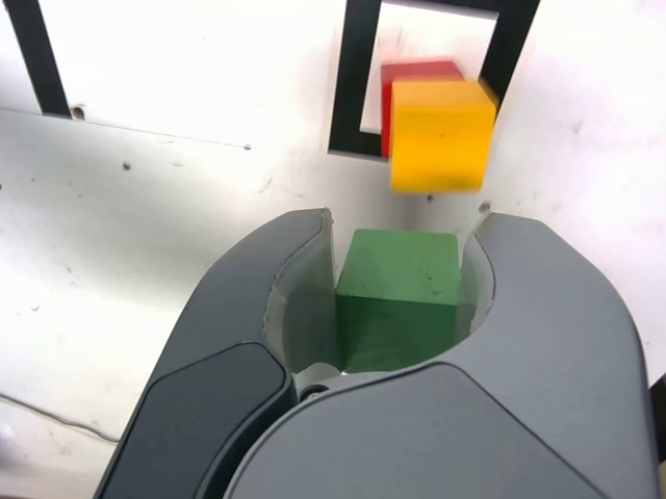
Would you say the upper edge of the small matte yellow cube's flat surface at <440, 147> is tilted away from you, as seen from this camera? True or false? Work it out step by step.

Normal (right, down, forward): (-0.08, 0.53, -0.84)
Result: False.

